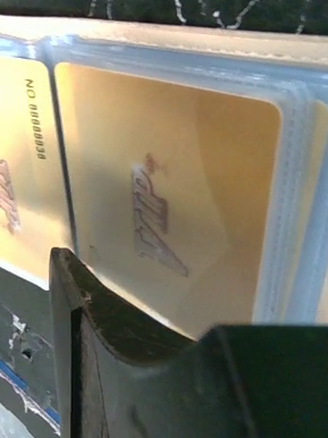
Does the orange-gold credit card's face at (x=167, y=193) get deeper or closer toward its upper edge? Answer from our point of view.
closer
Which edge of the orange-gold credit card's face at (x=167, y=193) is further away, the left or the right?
the left edge
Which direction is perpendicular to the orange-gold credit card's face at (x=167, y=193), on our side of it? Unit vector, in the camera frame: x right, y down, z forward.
[-0.52, 0.52, -0.68]
